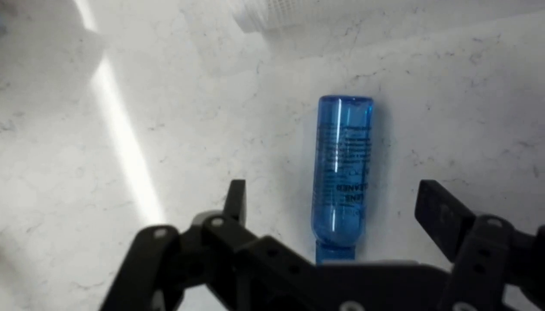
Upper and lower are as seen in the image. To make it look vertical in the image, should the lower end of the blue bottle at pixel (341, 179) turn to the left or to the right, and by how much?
turn it 1 deg right
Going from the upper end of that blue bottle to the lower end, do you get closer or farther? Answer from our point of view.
farther
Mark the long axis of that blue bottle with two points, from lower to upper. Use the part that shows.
(339, 266) and (342, 95)
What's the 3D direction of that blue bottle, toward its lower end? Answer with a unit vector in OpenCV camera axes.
x=0.00, y=0.99, z=0.11
